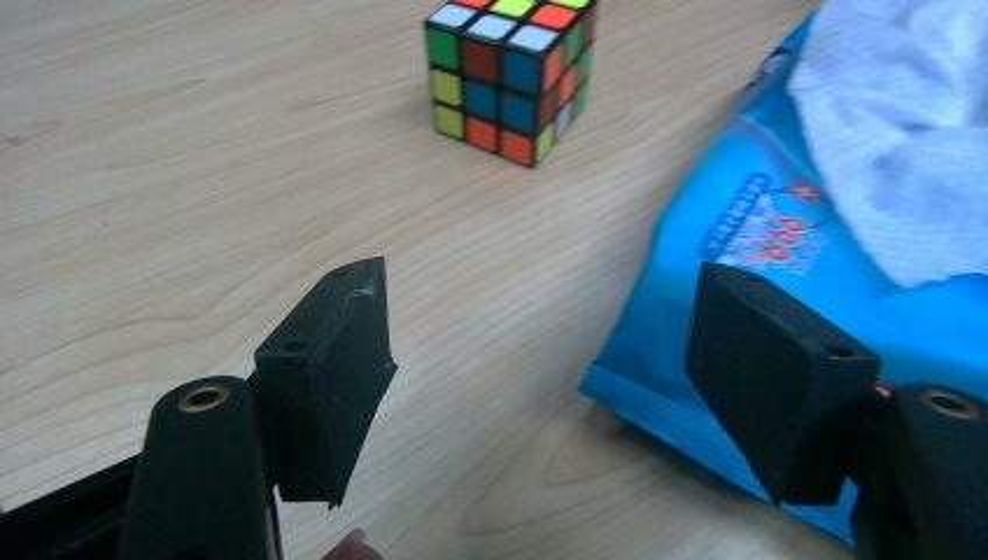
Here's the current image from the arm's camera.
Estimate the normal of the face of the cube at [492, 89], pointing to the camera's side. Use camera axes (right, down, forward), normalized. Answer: x=-0.47, y=0.71, z=-0.53
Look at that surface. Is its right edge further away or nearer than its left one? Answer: nearer
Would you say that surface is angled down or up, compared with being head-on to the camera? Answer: down
